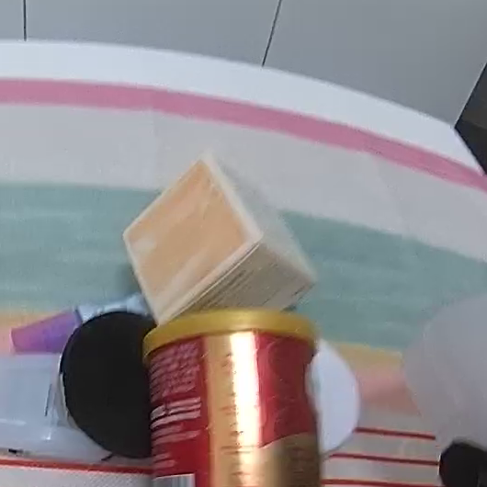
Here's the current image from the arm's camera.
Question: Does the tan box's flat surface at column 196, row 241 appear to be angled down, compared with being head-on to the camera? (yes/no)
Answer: no

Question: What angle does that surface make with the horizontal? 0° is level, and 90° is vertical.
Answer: 54 deg

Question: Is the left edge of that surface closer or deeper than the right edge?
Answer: deeper

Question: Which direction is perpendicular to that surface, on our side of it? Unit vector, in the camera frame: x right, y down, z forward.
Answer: x=-0.54, y=-0.35, z=-0.76

